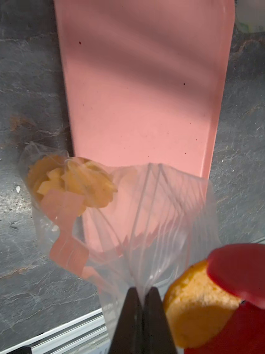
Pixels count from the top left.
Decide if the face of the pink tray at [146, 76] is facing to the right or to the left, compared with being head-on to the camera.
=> right
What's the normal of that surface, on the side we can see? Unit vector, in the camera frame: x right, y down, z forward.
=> x=0.54, y=0.36, z=-0.76
